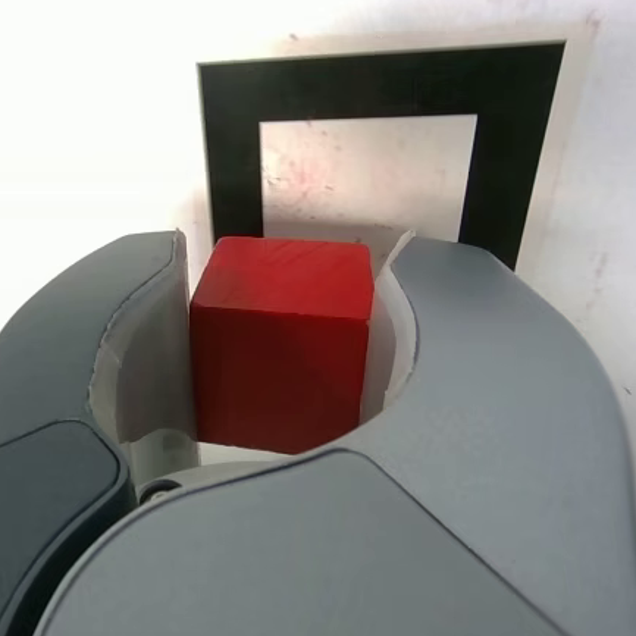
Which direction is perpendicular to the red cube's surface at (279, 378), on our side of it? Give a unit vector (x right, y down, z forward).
(-0.06, 0.41, -0.91)
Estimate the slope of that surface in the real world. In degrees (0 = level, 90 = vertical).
10°.
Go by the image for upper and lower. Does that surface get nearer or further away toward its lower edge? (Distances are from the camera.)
Further away.
